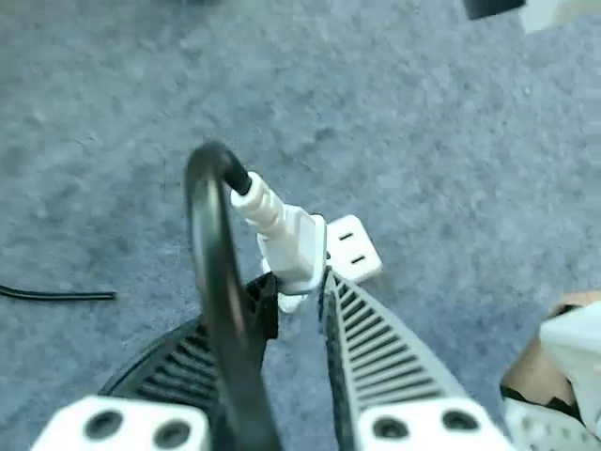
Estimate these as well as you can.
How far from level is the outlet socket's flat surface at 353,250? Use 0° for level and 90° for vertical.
2 degrees
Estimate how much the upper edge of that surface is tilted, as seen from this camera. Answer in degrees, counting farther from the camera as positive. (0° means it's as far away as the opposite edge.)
6
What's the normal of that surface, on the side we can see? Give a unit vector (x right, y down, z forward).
x=0.00, y=-0.15, z=-0.99
